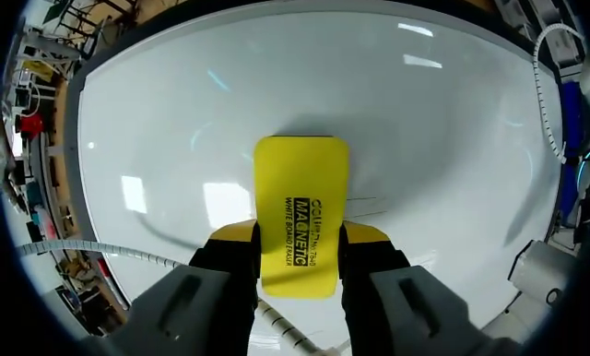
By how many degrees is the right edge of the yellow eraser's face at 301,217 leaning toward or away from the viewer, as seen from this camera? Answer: Toward by 2 degrees
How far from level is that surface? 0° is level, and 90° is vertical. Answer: 2 degrees
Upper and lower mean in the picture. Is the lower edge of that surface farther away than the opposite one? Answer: Yes
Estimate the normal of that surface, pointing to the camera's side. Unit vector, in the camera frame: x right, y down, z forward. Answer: x=-0.06, y=0.20, z=-0.98
